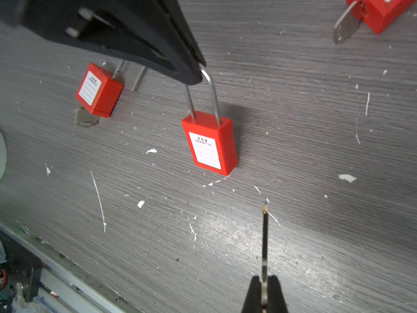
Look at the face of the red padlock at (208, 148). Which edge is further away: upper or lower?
The lower edge
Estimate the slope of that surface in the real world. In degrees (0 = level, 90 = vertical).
40°
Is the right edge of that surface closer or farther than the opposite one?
Closer
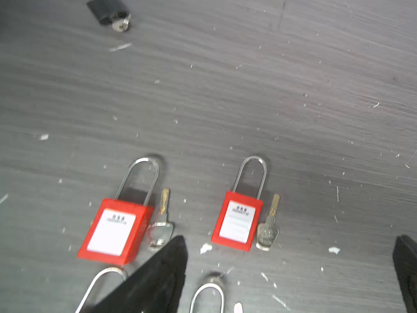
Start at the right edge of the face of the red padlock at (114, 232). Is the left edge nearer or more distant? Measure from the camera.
More distant
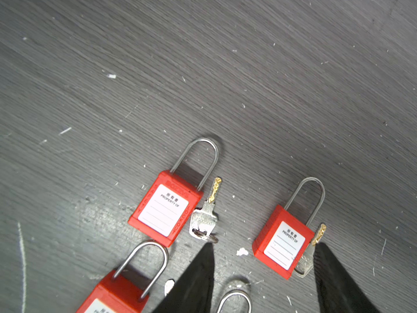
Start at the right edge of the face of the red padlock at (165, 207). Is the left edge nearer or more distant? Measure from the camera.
More distant
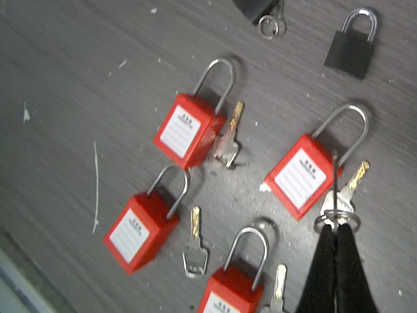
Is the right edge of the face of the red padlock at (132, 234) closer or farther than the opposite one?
Closer
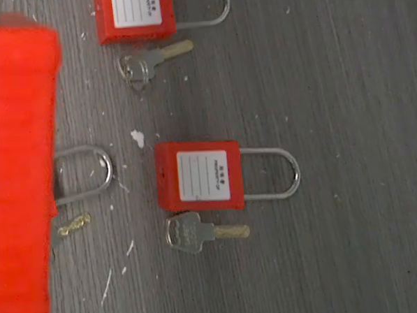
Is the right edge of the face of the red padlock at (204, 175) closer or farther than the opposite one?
Farther
